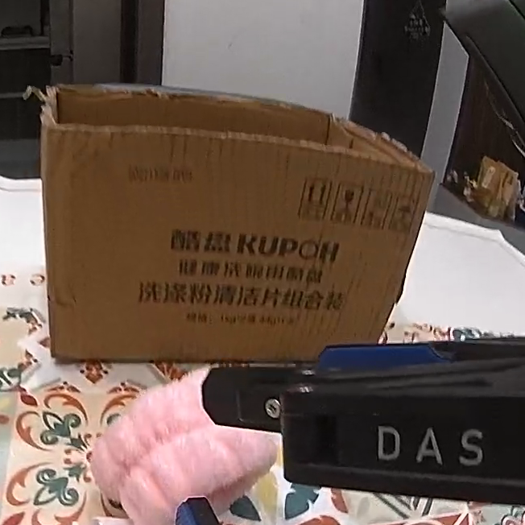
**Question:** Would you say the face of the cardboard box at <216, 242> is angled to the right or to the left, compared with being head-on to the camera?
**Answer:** Right.

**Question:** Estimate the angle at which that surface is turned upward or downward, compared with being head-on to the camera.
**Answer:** Down by 28 degrees.

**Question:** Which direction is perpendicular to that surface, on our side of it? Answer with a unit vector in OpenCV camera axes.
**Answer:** (0.30, 0.49, -0.82)

